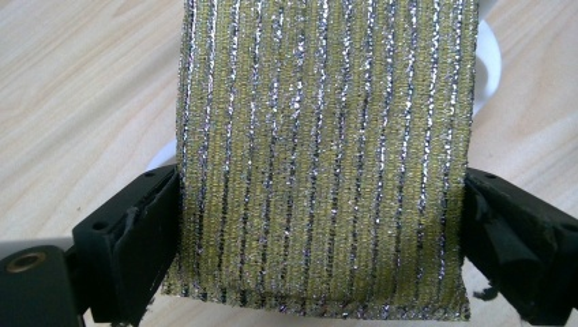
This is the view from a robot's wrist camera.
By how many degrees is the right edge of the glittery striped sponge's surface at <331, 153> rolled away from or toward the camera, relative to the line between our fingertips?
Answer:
3° toward
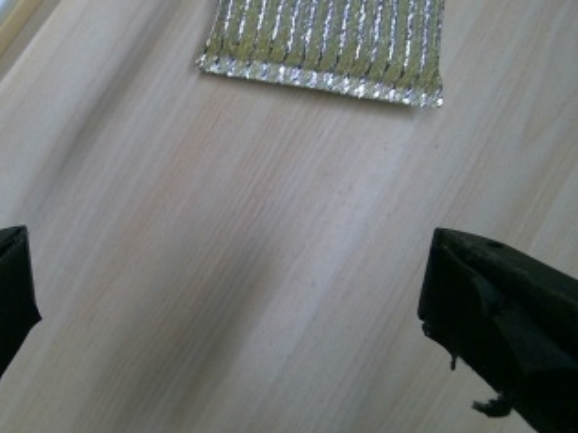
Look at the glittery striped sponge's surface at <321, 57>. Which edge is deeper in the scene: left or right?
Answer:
right
